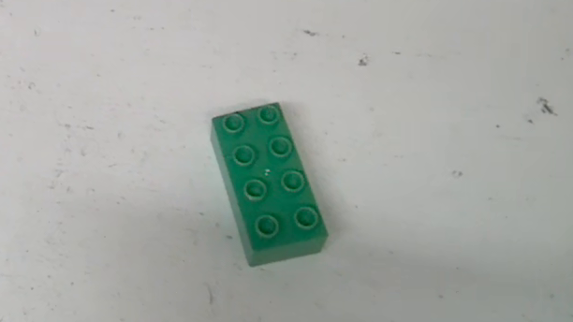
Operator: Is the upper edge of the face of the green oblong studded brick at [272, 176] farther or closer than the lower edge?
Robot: Farther.
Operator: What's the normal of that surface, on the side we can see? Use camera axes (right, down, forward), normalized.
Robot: [0.05, -0.42, -0.90]
